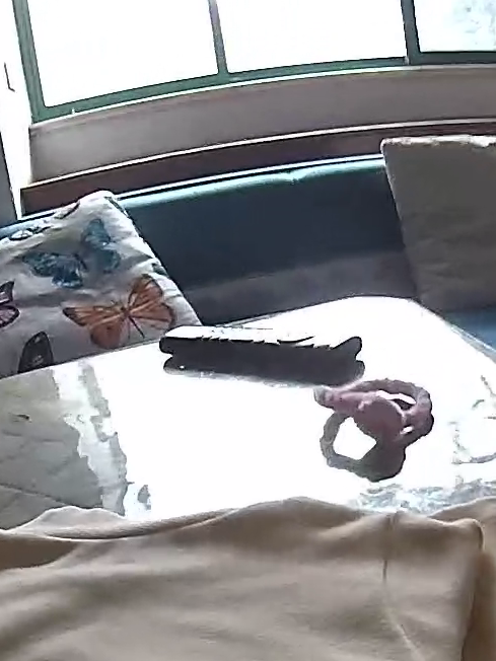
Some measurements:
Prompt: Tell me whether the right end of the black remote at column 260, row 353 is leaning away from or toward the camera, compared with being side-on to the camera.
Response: Toward the camera

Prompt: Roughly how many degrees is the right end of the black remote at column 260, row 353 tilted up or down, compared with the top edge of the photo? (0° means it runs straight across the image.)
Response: 6 deg down

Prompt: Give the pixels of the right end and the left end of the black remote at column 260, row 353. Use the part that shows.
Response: column 361, row 364 and column 159, row 344

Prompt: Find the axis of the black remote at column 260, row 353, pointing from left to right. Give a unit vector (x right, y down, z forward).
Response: [0.75, 0.06, -0.65]

